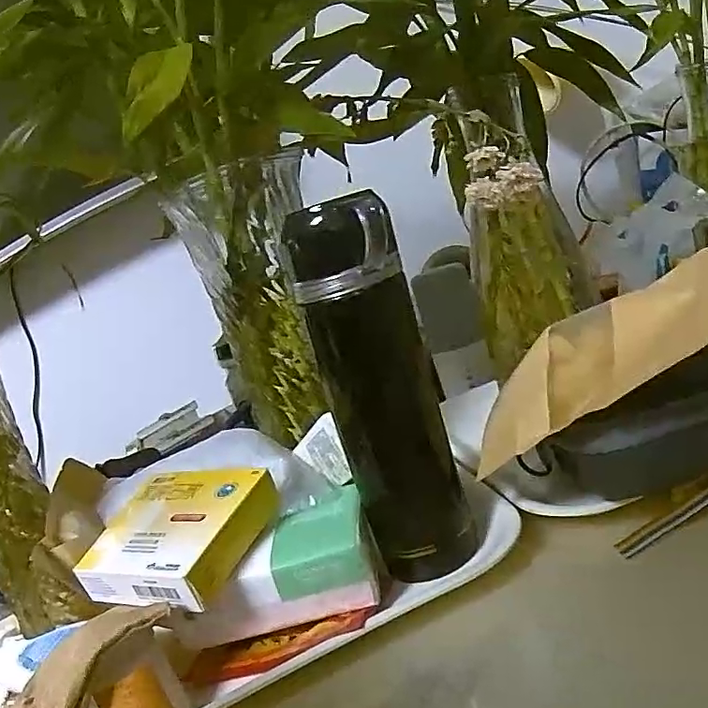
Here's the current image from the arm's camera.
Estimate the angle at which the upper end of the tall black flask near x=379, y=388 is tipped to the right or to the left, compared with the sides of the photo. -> To the left by 15°
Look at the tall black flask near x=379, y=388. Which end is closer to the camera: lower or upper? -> The upper end
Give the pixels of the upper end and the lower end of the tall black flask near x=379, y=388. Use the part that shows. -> x=332, y=199 and x=436, y=578
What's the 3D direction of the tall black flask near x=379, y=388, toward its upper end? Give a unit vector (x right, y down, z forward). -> x=-0.28, y=-0.94, z=-0.21
